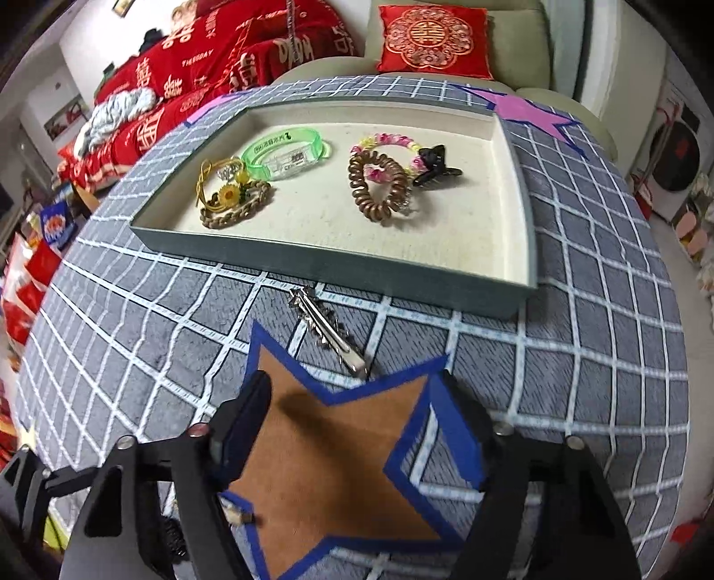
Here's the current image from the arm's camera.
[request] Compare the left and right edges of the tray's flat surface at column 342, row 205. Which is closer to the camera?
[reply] Right.
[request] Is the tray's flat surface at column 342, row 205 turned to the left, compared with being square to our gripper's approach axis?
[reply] Yes.
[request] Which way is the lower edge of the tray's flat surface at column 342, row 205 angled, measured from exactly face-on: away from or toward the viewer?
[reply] Toward.
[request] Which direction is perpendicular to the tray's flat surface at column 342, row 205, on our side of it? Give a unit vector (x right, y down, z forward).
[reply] (-0.09, -0.51, -0.86)
